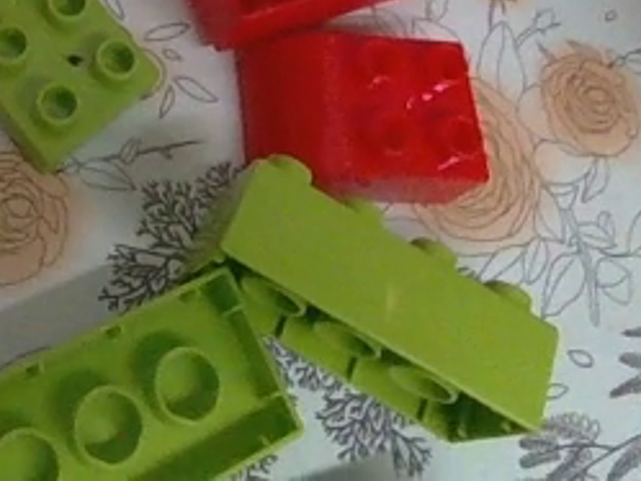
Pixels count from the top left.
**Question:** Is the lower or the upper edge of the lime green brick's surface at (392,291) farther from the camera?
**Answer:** the upper edge

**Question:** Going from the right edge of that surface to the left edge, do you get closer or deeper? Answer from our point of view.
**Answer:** closer

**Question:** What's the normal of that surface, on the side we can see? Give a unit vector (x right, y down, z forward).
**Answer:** [0.37, -0.21, -0.91]

